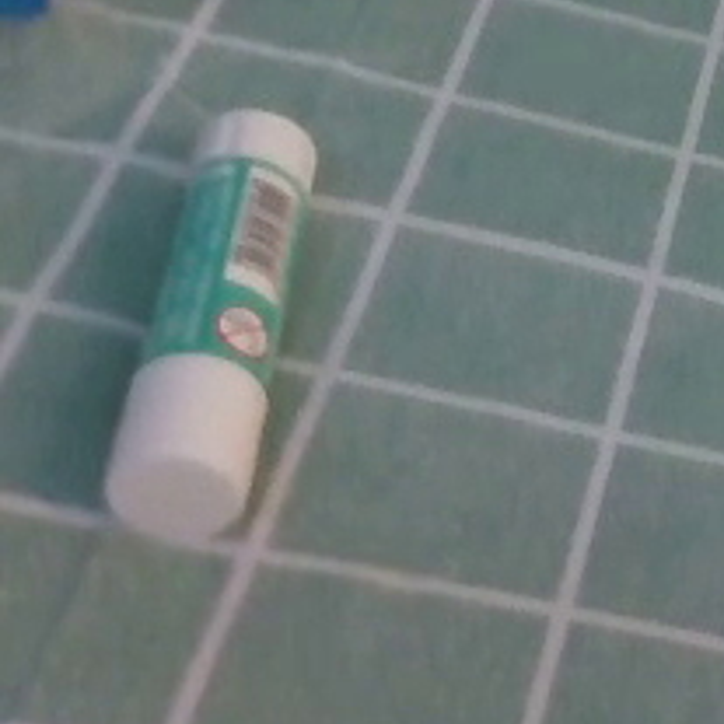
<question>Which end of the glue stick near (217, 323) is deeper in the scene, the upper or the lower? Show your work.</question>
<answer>Ends: upper (268, 113); lower (164, 538)
Axis, lower to upper (right, down, forward): (0.11, -0.73, 0.68)
Result: the upper end</answer>
